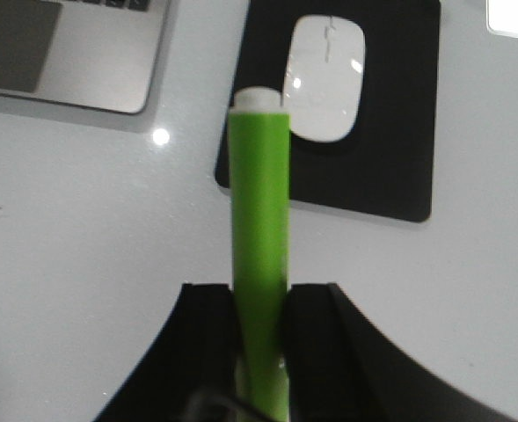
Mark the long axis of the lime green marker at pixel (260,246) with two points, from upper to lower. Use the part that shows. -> (259,87) and (262,420)
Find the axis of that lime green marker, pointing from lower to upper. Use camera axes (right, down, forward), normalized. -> x=-0.01, y=-0.96, z=-0.27
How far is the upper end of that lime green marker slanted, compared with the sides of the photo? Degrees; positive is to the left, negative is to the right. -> 0
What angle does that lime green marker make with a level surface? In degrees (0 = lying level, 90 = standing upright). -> 32 degrees.
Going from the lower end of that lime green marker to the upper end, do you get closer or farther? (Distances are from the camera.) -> Closer.
